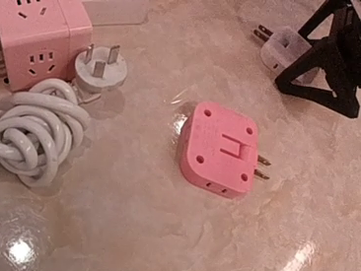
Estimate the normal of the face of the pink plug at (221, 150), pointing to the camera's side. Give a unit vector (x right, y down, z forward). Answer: [0.33, -0.44, -0.83]
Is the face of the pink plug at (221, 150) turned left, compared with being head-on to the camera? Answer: Nope
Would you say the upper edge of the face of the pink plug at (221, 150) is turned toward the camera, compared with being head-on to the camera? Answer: Nope
